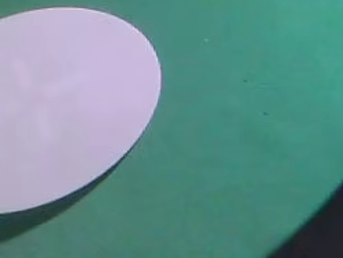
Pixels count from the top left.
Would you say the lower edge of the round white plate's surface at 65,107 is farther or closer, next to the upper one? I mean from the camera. closer
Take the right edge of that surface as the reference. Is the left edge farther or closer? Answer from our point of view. farther
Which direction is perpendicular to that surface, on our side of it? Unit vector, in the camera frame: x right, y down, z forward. [-0.23, -0.51, -0.83]
